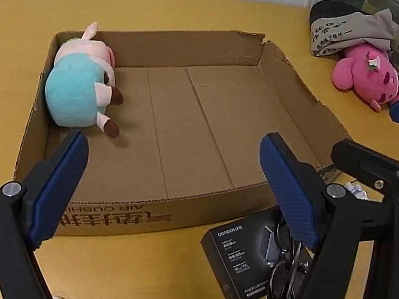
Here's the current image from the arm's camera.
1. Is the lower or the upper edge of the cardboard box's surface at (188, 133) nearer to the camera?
the lower edge
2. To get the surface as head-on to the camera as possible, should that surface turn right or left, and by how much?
turn it 12° left
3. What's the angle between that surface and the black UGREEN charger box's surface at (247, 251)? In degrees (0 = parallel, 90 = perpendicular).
1°
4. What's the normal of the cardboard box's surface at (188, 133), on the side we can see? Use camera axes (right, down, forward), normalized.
x=0.19, y=-0.60, z=-0.77
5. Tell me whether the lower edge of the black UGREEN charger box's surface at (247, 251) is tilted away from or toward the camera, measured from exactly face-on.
toward the camera
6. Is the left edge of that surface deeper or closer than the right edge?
closer
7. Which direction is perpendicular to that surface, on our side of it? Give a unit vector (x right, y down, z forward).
x=0.18, y=-0.60, z=-0.78
